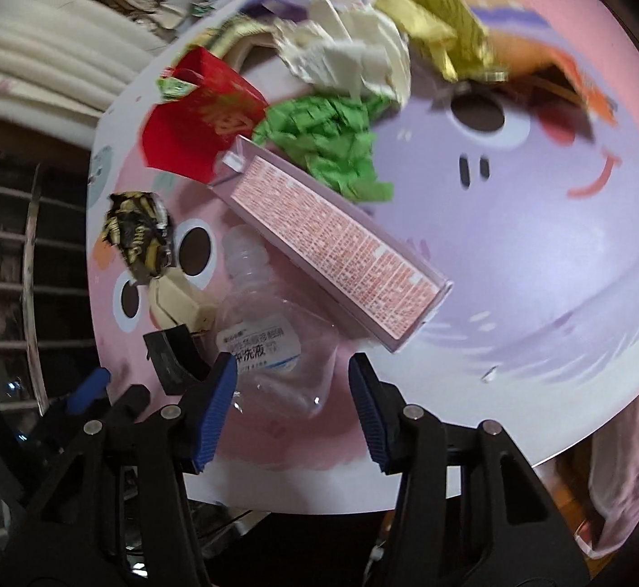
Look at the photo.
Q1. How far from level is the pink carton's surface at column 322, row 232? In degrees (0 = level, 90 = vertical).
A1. 7°

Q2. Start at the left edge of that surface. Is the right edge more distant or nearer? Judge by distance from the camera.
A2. nearer

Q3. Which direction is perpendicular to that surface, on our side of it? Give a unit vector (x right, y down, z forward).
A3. (-0.43, 0.06, -0.90)

